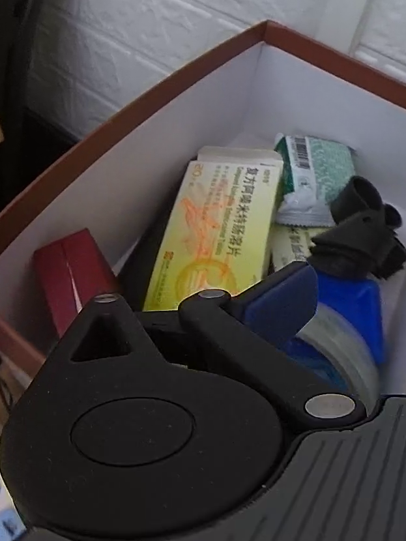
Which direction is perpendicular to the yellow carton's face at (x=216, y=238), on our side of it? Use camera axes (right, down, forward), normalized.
x=-0.23, y=-0.55, z=-0.81
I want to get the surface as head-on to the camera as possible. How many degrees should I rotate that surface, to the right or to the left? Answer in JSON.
{"turn": "right", "degrees": 14}
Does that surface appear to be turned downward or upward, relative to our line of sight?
up
